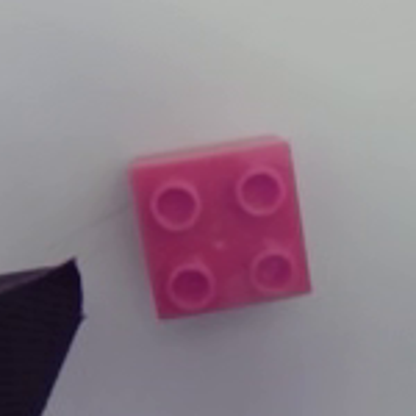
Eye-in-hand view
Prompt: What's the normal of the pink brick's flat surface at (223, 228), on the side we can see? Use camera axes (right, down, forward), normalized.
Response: x=0.06, y=0.18, z=-0.98

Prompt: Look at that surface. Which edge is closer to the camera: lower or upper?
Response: the upper edge

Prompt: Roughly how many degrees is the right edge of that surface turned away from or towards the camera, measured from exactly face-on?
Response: 5° away from the camera

